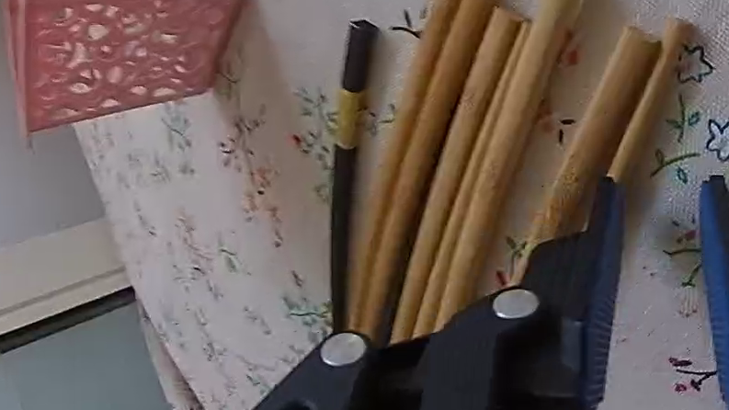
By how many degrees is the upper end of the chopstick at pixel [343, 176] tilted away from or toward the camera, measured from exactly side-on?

Toward by 36 degrees.

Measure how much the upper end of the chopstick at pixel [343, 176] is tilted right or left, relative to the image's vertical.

Right by 4 degrees.

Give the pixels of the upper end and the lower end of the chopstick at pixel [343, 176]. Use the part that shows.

[363, 19] and [339, 333]

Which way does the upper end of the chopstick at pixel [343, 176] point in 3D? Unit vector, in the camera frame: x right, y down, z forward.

(0.10, -0.80, -0.59)

